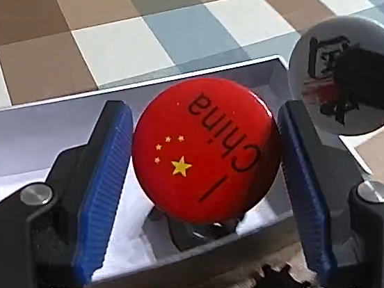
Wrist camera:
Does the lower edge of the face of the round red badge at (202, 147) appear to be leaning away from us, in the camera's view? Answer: No
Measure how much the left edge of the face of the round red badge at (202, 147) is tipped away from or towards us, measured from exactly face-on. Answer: 10 deg away
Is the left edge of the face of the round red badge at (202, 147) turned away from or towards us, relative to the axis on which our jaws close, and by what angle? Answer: 10 deg away
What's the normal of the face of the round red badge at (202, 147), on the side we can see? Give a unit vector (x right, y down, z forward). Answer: x=-0.19, y=-0.19, z=-0.96
